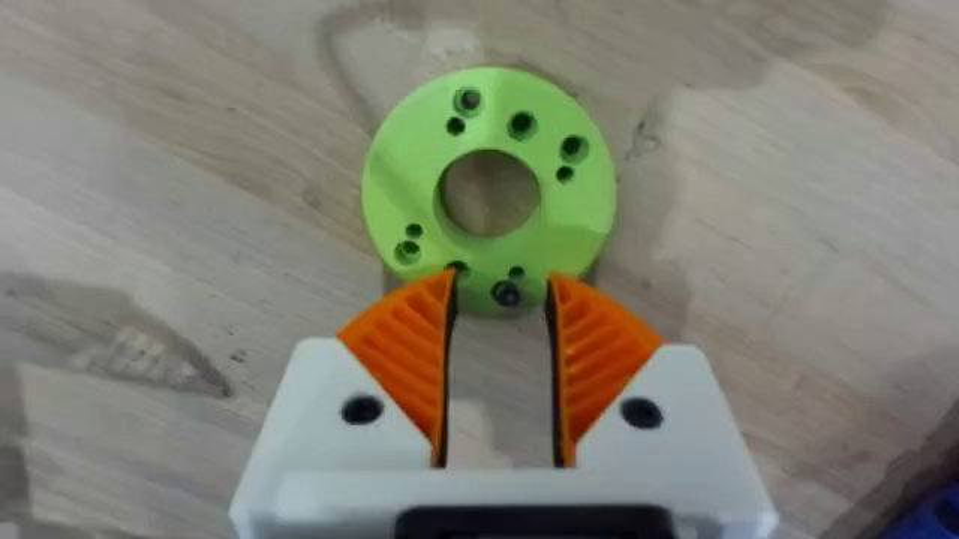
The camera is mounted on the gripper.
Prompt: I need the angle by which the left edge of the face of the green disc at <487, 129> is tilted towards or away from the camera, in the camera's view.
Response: away from the camera by 2 degrees

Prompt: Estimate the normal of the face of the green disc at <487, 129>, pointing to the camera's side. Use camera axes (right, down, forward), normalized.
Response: x=-0.05, y=0.38, z=-0.92

